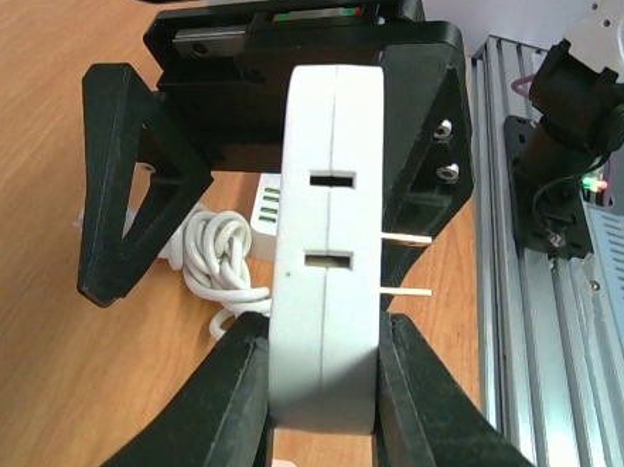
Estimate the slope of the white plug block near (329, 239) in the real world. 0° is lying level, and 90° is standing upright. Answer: 30°.
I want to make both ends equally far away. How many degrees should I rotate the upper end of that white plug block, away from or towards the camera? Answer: Turn it towards the camera by 12°.
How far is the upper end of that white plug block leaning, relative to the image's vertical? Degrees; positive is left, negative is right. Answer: -3
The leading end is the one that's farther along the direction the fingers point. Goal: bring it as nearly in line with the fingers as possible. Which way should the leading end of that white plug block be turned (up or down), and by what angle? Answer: Turn it down by 44°.
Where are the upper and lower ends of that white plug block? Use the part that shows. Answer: (337, 65) and (320, 431)
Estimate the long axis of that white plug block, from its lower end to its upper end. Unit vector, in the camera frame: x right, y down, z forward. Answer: x=0.06, y=-0.98, z=0.19
